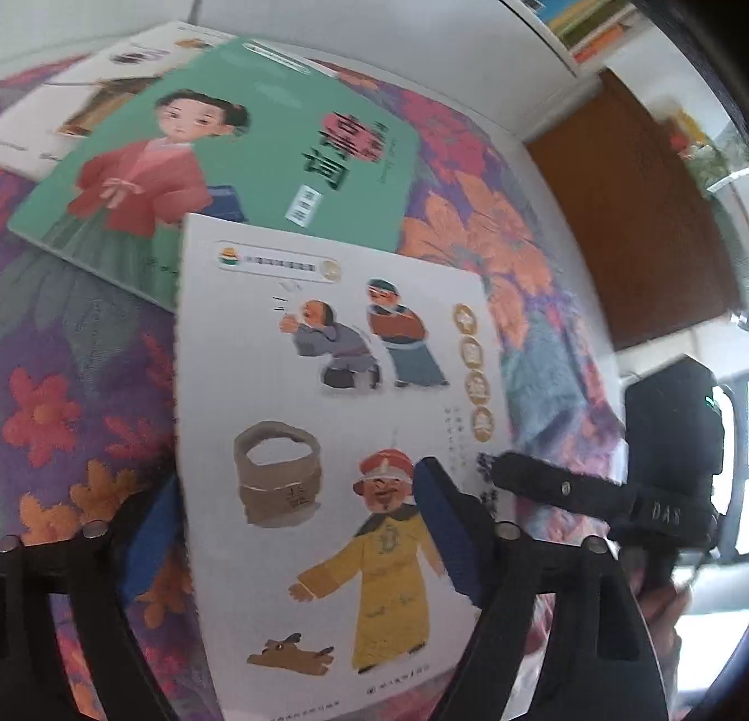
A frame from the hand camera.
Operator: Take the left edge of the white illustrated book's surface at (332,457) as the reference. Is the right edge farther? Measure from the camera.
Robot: Yes
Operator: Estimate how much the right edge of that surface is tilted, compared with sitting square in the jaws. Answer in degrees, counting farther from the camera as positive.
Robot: 22
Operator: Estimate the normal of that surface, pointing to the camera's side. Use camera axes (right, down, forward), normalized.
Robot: x=0.56, y=-0.25, z=-0.79
